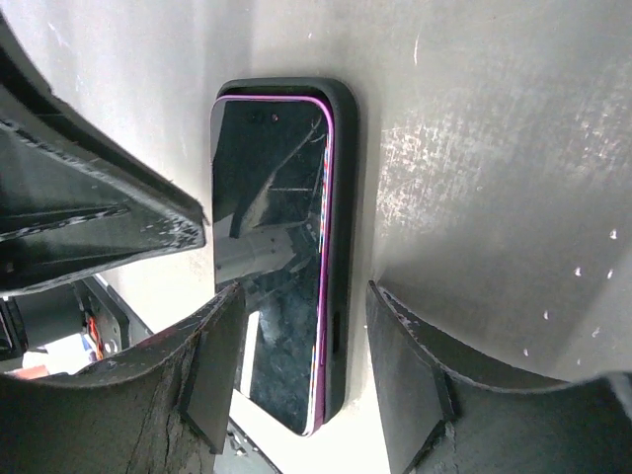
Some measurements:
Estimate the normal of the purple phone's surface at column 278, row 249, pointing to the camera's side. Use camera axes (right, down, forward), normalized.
x=-0.67, y=0.17, z=-0.72
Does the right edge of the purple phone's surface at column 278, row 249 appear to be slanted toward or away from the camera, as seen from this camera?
Toward the camera
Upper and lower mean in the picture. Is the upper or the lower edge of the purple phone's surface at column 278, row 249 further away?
The lower edge
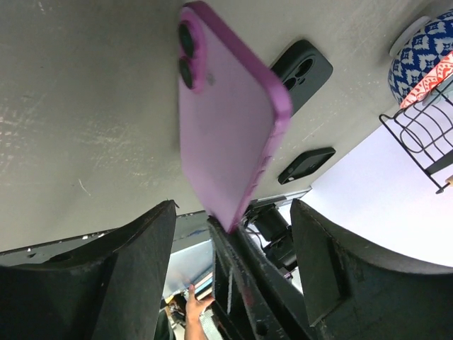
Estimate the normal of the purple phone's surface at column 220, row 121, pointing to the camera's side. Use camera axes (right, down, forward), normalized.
x=-0.83, y=0.43, z=-0.36
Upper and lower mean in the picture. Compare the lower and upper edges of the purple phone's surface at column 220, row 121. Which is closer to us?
The upper edge
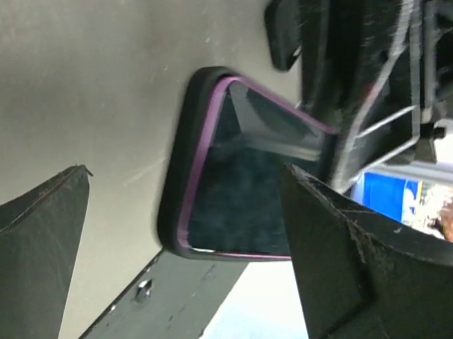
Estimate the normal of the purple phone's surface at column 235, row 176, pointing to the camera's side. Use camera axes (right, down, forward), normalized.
x=0.77, y=0.14, z=-0.62
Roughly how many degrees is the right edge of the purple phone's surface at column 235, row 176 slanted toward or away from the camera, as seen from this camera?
Away from the camera by 52°
